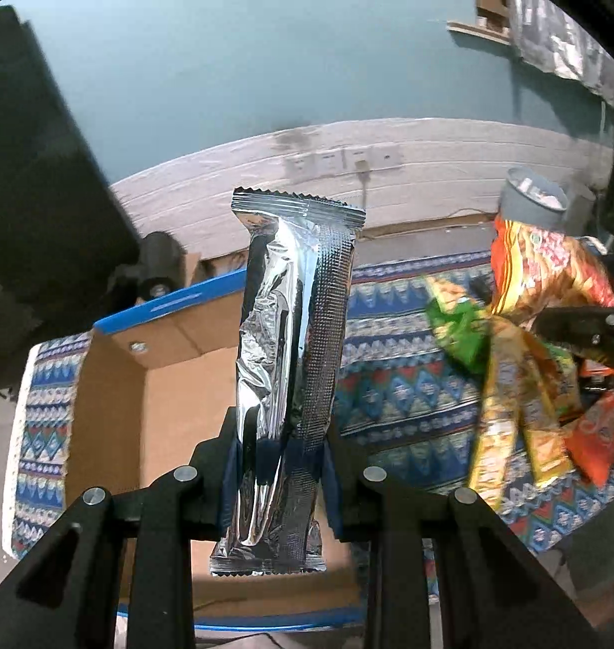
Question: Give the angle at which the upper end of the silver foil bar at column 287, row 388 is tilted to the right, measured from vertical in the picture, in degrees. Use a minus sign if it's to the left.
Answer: 6

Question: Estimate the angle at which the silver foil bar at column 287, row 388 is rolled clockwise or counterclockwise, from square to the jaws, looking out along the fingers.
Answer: clockwise by 5 degrees

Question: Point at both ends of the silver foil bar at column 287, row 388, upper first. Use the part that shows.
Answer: column 304, row 191 and column 266, row 581

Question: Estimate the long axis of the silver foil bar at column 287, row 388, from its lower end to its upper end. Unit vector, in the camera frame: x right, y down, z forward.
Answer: x=0.09, y=-1.00, z=0.00

